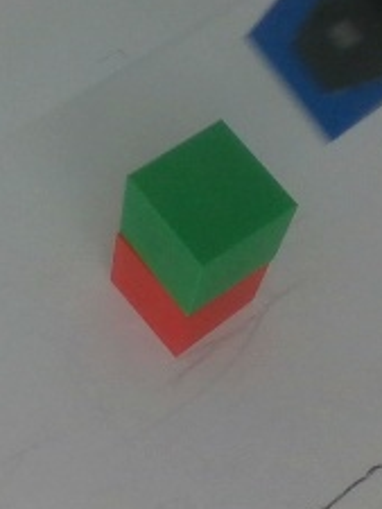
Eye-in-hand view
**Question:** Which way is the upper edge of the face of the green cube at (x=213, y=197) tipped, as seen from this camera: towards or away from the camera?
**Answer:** away

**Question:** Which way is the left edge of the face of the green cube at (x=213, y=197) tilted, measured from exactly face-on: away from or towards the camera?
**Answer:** towards

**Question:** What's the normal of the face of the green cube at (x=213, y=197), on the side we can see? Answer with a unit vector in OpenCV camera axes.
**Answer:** (0.11, -0.43, -0.89)

